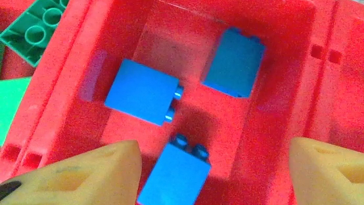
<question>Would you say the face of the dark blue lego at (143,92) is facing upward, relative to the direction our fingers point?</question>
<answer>Yes.</answer>
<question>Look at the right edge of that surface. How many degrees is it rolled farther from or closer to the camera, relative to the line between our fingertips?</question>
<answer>7 degrees farther.</answer>
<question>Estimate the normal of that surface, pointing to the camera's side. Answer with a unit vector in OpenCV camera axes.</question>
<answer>(0.00, 0.03, -1.00)</answer>
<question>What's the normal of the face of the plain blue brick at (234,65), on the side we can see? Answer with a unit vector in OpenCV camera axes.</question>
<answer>(0.01, -0.03, -1.00)</answer>
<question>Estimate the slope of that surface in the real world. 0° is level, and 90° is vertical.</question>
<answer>2 degrees.</answer>
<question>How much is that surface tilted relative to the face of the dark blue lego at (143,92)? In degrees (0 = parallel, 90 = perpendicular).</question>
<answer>3 degrees.</answer>
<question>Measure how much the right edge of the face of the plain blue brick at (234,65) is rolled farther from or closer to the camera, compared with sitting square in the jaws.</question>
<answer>7 degrees farther.</answer>
